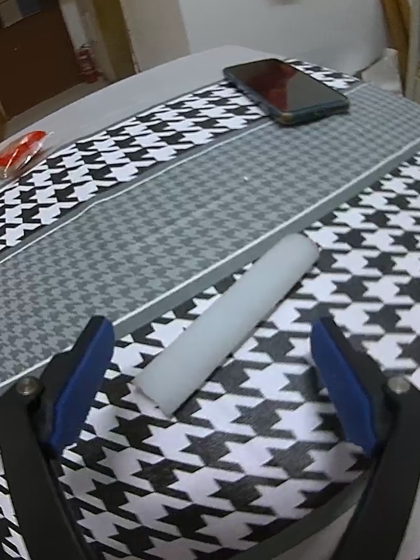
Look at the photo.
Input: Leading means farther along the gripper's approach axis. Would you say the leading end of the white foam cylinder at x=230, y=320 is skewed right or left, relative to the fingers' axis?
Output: right
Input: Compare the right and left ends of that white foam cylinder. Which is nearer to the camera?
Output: left
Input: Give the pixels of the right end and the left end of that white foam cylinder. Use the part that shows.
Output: x=308, y=237 and x=147, y=397
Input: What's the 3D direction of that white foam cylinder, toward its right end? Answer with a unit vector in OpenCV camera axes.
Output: (0.70, -0.65, 0.30)
